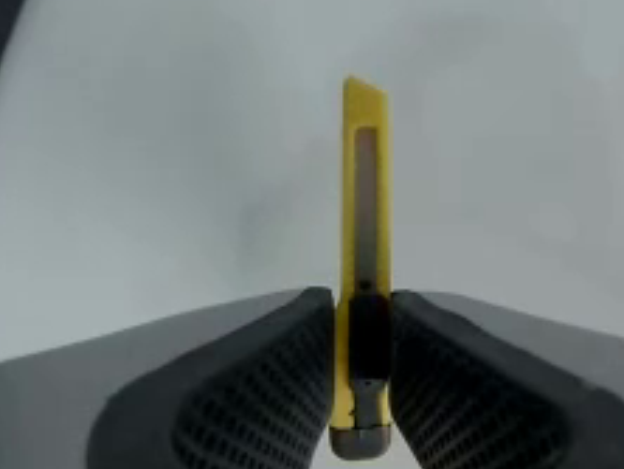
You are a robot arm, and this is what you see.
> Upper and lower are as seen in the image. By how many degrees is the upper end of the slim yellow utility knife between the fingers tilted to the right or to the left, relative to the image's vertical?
Right by 2°
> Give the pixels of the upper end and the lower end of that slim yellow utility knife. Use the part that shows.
<369, 80> and <358, 459>
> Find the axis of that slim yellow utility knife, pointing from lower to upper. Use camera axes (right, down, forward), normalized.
x=0.04, y=-1.00, z=-0.03
